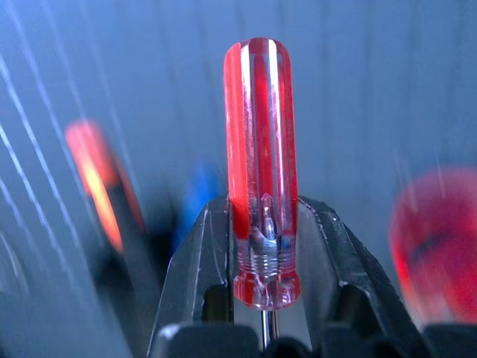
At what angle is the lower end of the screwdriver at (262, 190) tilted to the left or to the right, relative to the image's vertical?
Right by 4°
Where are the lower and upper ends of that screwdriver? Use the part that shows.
(271, 347) and (252, 38)
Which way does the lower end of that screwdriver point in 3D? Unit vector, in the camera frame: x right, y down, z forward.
x=0.07, y=1.00, z=0.06
